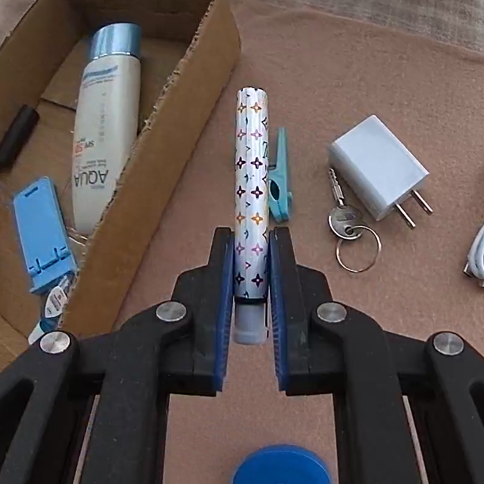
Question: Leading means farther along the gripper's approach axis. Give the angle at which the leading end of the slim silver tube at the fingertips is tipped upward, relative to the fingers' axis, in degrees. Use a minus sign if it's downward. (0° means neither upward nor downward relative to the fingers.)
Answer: 51

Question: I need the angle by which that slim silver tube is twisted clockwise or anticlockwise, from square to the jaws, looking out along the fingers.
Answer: 0°

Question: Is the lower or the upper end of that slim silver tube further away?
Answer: Upper

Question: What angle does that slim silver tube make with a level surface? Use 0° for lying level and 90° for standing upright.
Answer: 3°

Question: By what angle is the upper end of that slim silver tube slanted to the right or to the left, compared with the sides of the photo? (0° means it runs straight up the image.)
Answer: 0°

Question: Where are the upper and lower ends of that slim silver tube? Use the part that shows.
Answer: (252,87) and (251,344)

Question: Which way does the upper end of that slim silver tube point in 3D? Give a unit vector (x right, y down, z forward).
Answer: (0.01, -0.99, 0.16)

